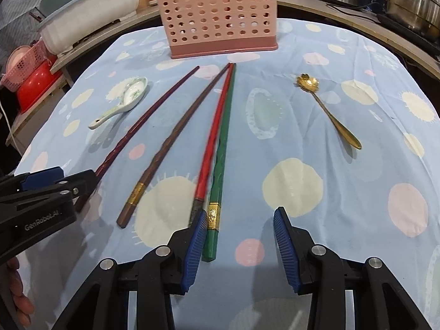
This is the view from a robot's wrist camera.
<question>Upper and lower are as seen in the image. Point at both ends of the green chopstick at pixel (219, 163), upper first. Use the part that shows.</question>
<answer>(234, 66) and (209, 261)</answer>
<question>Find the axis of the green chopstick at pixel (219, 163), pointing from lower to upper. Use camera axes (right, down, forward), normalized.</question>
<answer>[0.10, -0.83, 0.55]</answer>
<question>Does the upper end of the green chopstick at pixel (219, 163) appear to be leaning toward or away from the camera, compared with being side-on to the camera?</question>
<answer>Away</answer>
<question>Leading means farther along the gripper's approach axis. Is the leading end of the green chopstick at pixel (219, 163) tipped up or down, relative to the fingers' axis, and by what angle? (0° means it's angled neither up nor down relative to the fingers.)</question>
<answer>Up by 41 degrees</answer>
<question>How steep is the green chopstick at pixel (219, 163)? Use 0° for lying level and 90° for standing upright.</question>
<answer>1 degree</answer>
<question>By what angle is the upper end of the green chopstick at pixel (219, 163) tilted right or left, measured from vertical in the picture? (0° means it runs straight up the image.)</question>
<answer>Right by 7 degrees</answer>
